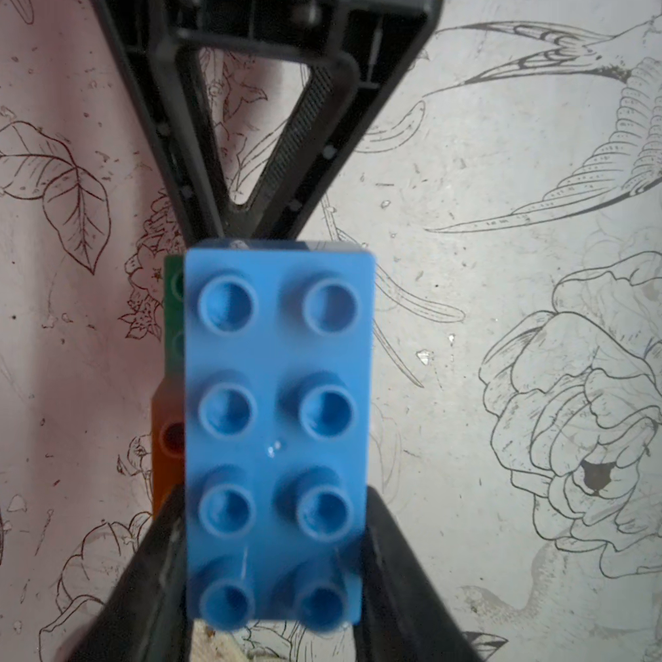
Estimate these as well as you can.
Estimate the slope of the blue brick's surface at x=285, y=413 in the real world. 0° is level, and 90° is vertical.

5 degrees

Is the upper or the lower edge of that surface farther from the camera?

the lower edge

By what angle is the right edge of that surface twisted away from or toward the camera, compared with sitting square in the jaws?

0 degrees

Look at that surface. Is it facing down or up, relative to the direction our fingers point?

up

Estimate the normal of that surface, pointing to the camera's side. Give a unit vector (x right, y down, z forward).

[0.11, 0.23, -0.97]

